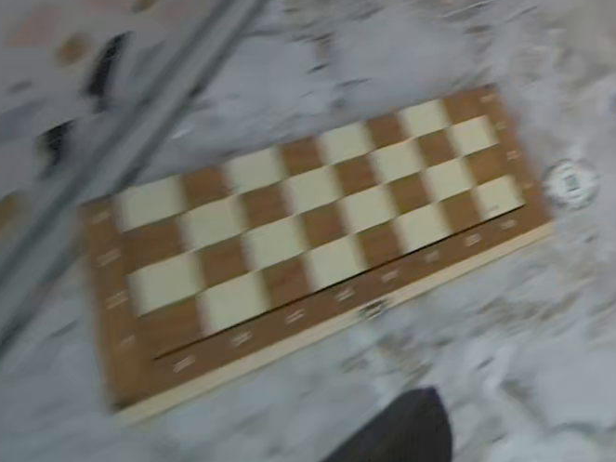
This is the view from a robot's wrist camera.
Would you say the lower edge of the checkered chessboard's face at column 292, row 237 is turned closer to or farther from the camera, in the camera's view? closer to the camera
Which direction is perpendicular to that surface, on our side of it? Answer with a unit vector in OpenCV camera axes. x=-0.17, y=-0.40, z=-0.90
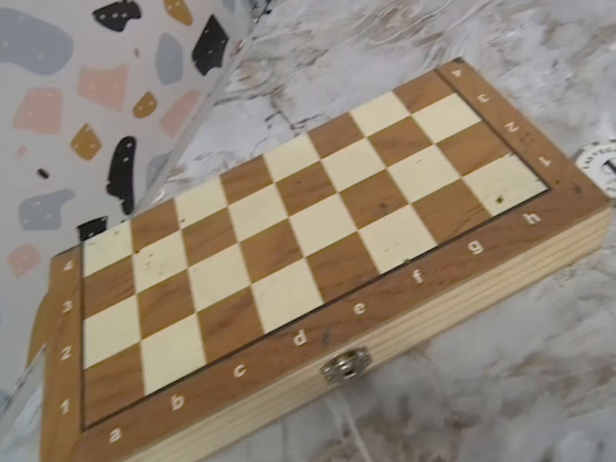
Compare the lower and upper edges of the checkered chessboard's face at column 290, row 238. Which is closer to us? the lower edge
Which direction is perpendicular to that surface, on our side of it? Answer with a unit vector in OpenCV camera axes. x=-0.30, y=-0.64, z=-0.71
